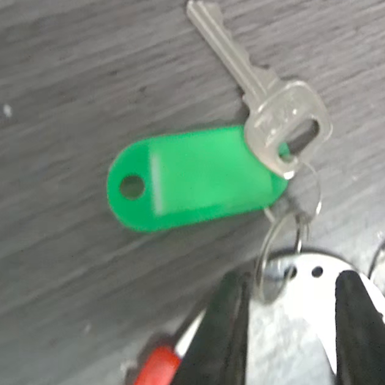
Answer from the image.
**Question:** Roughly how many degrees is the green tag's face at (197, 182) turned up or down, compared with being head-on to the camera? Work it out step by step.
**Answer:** Normal (right, down, forward): (0.03, 0.22, -0.98)
Result: 11° down.

